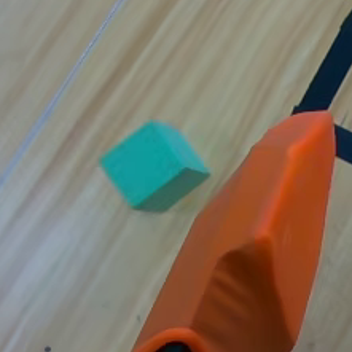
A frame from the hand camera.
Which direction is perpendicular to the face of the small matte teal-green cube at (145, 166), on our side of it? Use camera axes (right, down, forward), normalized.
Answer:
[-0.42, -0.11, -0.90]
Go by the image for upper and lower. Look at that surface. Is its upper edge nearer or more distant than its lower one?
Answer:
more distant
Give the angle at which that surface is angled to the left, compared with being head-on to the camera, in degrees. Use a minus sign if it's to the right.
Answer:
27
